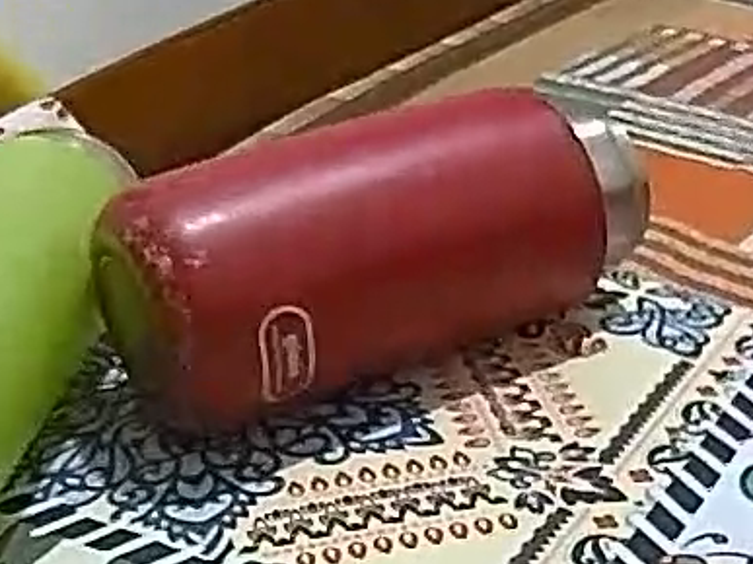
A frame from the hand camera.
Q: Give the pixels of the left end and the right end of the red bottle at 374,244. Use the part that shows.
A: 113,343 and 641,164
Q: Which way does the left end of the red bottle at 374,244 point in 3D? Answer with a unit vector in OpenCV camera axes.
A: (-0.86, 0.32, -0.41)
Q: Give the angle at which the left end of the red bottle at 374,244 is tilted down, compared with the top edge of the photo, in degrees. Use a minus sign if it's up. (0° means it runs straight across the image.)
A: 19
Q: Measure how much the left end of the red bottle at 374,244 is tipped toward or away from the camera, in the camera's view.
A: 26° toward
